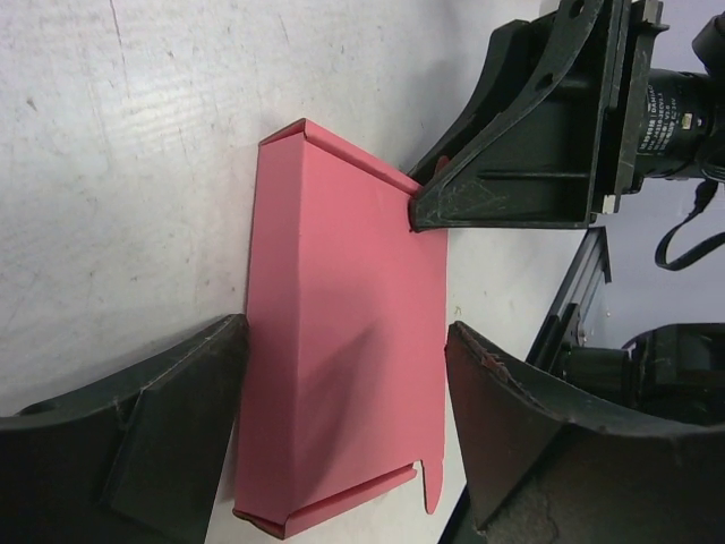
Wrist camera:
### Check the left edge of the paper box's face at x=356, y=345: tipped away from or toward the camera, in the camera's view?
Toward.

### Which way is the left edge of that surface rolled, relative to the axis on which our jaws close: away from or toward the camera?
Toward.

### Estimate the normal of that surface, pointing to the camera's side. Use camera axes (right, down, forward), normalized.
(0.80, -0.05, -0.60)

